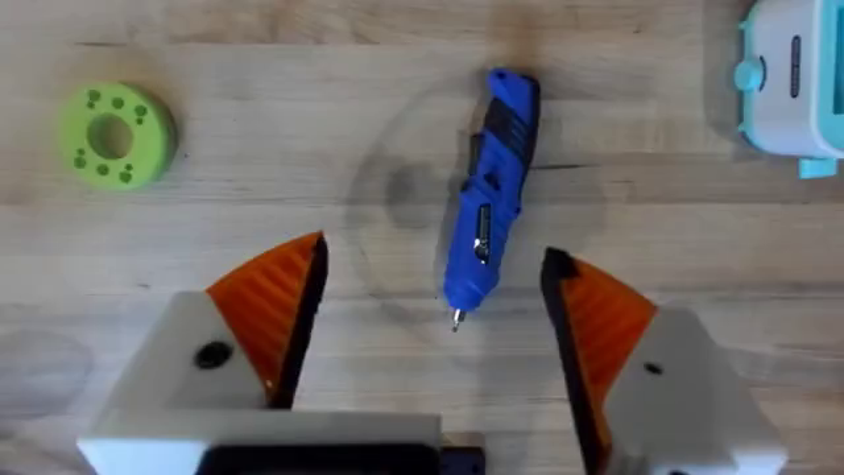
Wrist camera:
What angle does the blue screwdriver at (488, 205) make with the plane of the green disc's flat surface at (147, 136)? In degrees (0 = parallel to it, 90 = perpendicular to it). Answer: 3 degrees
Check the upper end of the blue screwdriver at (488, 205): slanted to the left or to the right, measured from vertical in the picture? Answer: right
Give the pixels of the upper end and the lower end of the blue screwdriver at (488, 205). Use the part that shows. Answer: (525, 73) and (453, 331)
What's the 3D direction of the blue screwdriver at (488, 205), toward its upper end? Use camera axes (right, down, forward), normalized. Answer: (0.25, -0.96, -0.14)
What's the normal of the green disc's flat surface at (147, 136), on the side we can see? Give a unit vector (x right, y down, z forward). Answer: (0.00, 0.19, -0.98)
